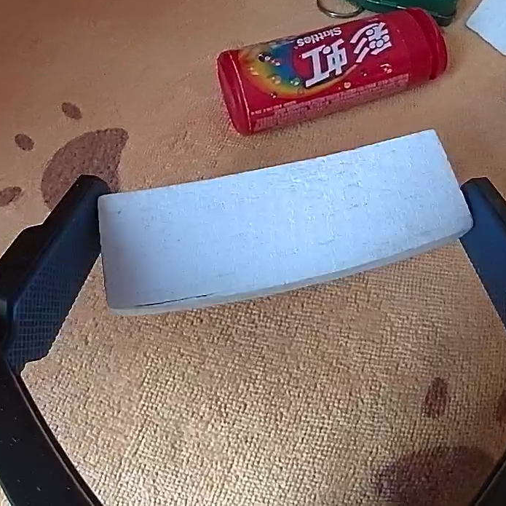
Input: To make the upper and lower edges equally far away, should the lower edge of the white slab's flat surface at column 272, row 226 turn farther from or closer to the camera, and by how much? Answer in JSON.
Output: {"turn": "farther", "degrees": 15}
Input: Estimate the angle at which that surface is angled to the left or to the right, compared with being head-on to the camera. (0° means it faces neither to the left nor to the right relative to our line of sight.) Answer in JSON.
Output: {"direction": "none", "degrees": 0}
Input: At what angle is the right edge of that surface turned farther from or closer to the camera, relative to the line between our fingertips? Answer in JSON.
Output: {"direction": "none", "degrees": 0}
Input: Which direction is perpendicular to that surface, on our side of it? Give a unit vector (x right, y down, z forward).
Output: x=-0.05, y=-0.20, z=-0.98
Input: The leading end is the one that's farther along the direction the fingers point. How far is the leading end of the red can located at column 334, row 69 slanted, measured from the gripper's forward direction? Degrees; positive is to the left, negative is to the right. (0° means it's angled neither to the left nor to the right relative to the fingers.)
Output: -71
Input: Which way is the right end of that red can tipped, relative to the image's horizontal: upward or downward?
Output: Up
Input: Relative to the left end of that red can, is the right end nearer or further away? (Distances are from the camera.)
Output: Further away
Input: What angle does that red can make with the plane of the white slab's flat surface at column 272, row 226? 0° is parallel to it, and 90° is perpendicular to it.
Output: 3 degrees
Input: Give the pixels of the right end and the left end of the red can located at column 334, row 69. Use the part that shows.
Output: column 443, row 35 and column 224, row 102
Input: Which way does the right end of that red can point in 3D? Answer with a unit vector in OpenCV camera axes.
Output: x=0.94, y=-0.34, z=0.07
